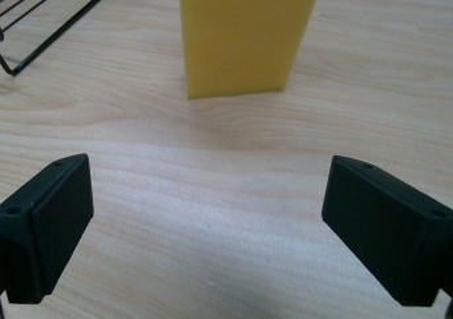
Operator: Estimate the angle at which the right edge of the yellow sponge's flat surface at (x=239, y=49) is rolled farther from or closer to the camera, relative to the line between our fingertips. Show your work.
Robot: Normal (right, down, forward): x=0.13, y=0.88, z=-0.45
Line between the fingertips: x=0.99, y=0.01, z=0.15
Result: farther by 4°
